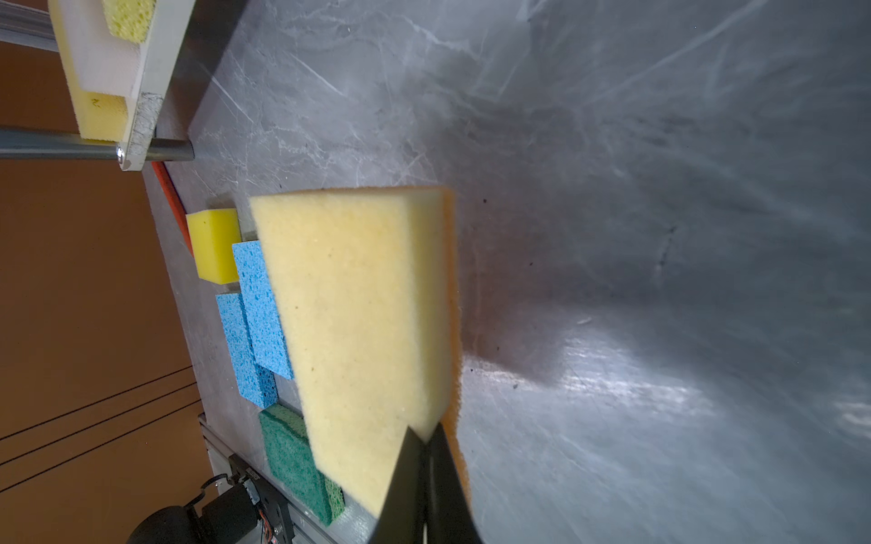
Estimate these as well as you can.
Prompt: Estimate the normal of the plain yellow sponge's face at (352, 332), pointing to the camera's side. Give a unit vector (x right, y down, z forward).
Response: [-0.55, 0.32, -0.77]

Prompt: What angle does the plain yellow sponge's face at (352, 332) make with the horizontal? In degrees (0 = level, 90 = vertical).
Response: 7°

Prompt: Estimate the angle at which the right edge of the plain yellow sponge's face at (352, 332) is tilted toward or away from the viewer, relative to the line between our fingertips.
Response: toward by 35°

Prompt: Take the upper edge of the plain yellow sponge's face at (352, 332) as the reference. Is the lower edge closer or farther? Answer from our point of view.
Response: farther

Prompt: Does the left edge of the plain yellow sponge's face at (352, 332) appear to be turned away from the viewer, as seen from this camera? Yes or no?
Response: yes

